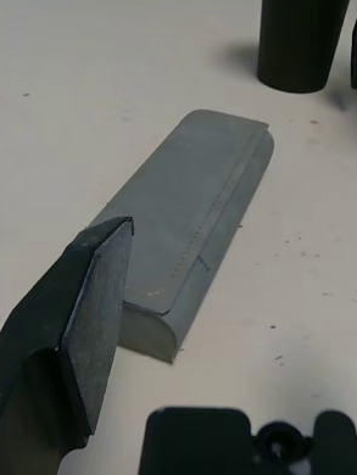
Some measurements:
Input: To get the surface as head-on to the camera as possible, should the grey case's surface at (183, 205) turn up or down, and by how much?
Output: turn it 52° down
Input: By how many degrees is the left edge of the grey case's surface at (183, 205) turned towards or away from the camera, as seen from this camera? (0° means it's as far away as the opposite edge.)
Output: 0°
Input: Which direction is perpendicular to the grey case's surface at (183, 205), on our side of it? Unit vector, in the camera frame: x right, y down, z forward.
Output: [-0.01, -0.74, -0.67]
